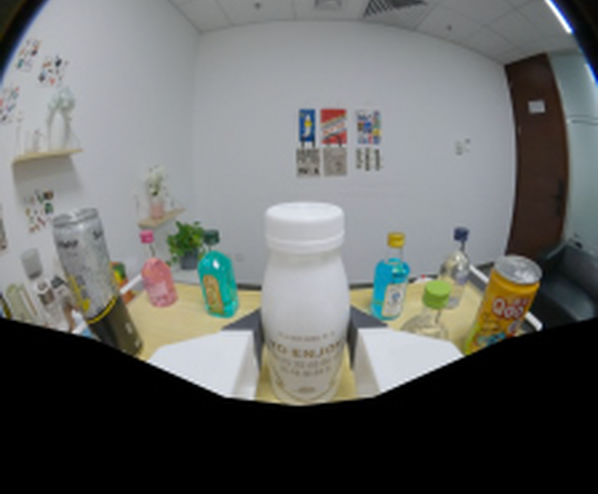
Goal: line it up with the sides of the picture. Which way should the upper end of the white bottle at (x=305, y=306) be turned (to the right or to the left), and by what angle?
Turn it right by 2°.
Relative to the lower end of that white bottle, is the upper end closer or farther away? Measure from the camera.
Closer.
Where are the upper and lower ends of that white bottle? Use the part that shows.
(x=301, y=203) and (x=308, y=404)
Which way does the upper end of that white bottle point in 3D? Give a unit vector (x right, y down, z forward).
(-0.04, -0.96, -0.27)
